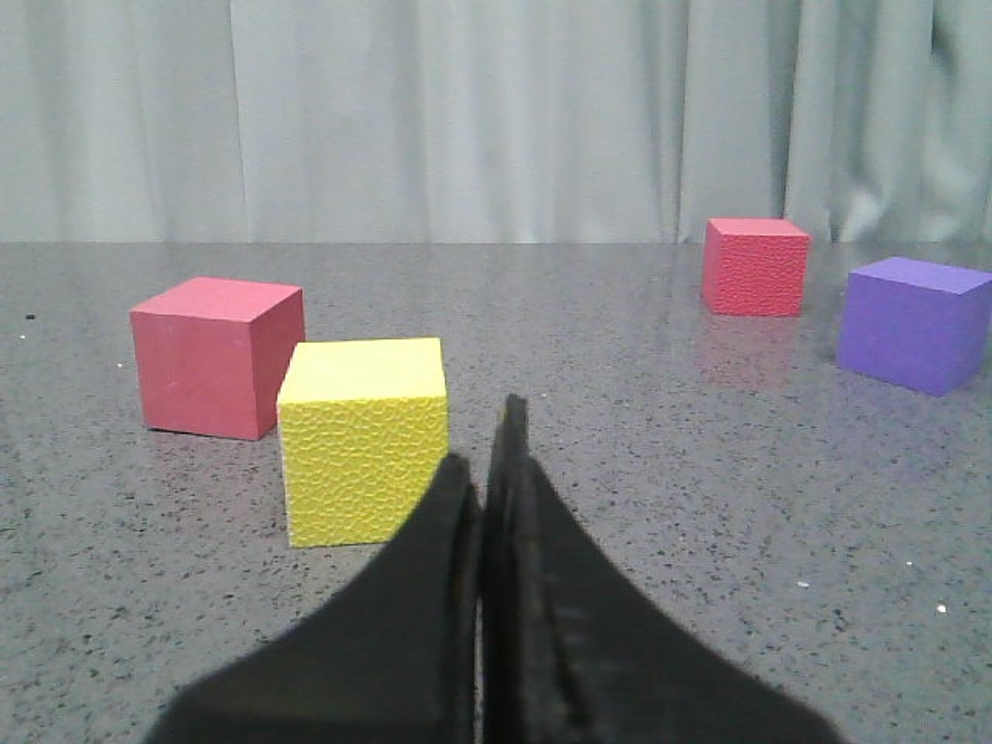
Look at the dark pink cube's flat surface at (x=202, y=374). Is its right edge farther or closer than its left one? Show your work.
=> Normal (right, down, forward): (-0.18, 0.37, -0.91)
Result: Closer
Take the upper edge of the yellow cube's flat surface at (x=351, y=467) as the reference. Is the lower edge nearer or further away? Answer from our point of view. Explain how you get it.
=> Normal (right, down, forward): (0.12, 0.37, -0.92)
Result: Further away
